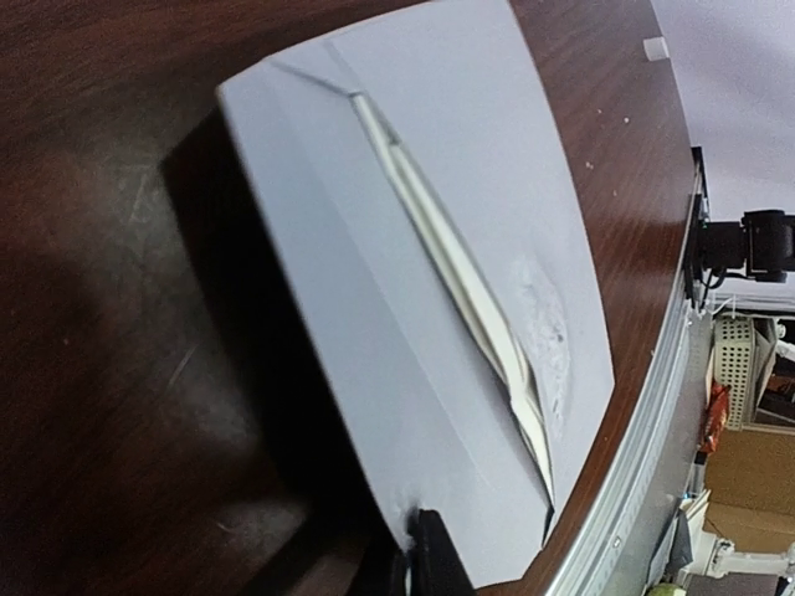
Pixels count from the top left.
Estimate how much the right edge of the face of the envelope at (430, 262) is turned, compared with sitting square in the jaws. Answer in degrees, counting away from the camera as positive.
45

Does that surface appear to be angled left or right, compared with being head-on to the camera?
right

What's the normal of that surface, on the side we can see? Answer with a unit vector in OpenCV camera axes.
x=0.69, y=0.00, z=-0.73

